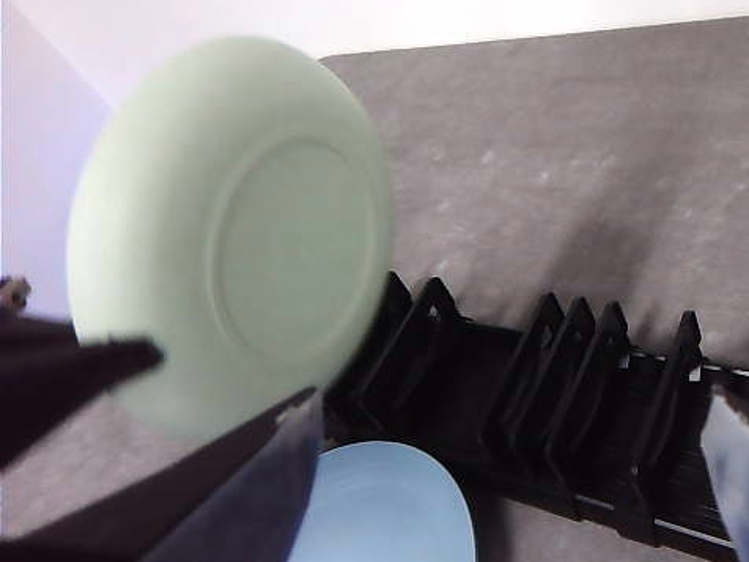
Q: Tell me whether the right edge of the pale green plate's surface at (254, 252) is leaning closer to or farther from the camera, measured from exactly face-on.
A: Farther.
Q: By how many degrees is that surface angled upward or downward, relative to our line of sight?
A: 12 deg down.
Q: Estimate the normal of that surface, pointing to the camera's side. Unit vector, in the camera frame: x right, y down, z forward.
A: x=0.79, y=0.17, z=-0.58
